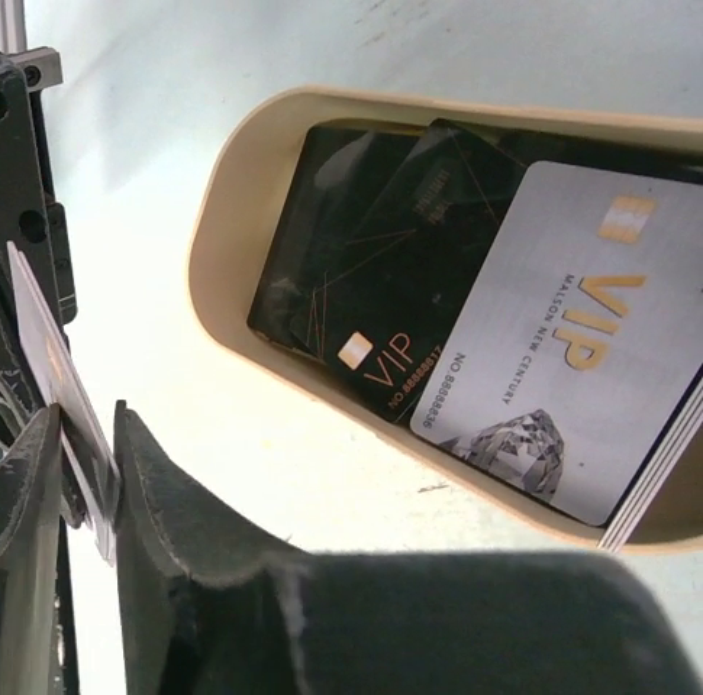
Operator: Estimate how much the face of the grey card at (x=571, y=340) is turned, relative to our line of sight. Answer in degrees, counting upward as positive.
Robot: 3
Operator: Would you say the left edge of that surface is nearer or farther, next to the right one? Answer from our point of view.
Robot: Farther
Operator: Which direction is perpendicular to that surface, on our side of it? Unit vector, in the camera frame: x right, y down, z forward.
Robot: [-0.50, -0.04, -0.86]
